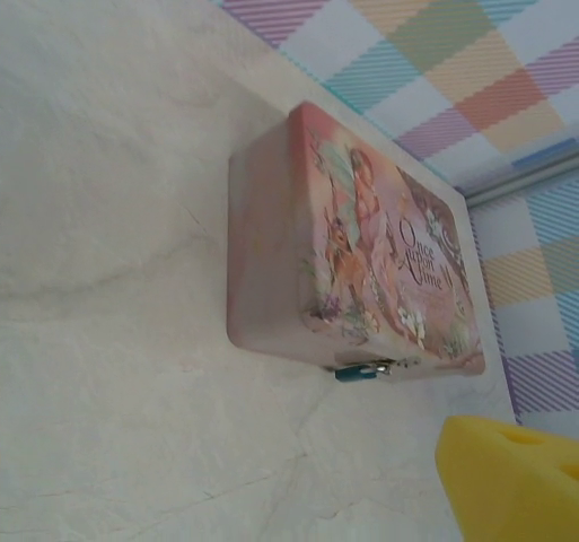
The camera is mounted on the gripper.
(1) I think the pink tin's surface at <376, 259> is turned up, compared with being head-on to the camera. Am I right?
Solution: yes
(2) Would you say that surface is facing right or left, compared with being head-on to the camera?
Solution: right
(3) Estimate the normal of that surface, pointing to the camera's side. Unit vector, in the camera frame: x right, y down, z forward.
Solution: x=0.75, y=-0.29, z=-0.60
